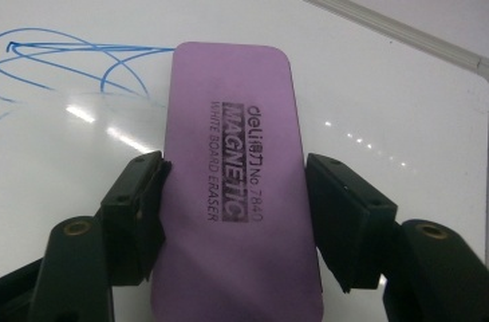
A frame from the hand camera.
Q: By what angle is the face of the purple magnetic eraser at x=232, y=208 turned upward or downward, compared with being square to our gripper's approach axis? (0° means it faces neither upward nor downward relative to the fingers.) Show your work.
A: Normal (right, down, forward): (0.12, -0.33, -0.94)
Fingers: (-0.13, -0.31, 0.94)
Result: 37° up
